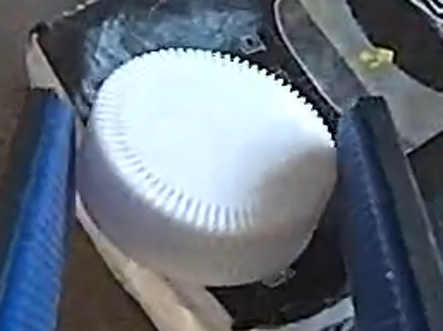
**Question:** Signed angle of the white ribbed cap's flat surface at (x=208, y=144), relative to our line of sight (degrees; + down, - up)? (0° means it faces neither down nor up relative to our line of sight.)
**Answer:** -39

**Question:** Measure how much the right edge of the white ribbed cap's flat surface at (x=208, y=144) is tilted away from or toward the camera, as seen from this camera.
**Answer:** 16° away from the camera

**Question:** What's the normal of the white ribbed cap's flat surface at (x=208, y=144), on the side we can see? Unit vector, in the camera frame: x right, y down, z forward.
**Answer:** (0.22, -0.60, -0.77)

